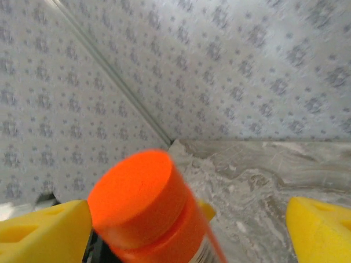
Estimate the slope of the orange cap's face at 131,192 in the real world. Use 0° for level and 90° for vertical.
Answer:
10°.
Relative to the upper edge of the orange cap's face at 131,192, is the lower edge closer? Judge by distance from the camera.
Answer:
Yes.
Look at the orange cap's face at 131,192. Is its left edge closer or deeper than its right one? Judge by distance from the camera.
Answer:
Deeper.
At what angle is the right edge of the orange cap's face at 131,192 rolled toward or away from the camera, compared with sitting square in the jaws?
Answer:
21° toward the camera.
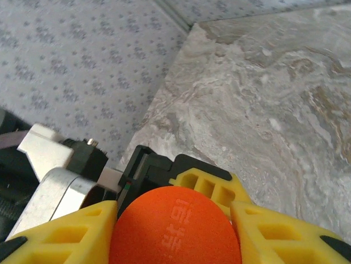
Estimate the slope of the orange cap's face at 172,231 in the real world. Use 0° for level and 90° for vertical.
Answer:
38°.
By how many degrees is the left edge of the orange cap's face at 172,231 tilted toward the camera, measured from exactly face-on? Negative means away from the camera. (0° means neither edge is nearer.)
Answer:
-5
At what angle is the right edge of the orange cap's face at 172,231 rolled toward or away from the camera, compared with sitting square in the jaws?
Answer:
5° toward the camera.
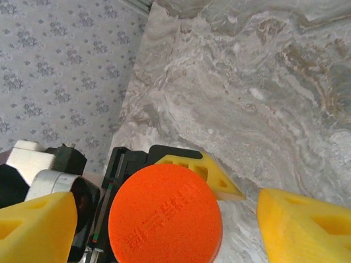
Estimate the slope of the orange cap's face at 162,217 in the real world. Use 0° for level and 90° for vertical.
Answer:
40°.
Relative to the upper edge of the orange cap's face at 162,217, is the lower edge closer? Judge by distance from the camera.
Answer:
Yes.
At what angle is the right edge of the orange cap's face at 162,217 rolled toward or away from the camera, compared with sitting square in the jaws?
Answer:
9° toward the camera.
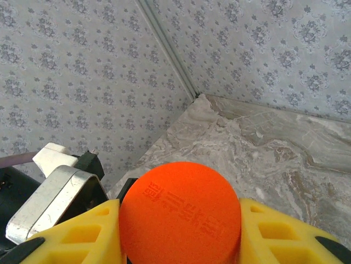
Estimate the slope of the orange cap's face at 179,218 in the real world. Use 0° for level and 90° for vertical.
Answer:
27°.
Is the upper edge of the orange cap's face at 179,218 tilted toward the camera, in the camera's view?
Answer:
No.
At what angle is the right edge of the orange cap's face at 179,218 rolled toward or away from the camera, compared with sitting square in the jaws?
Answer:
1° toward the camera.
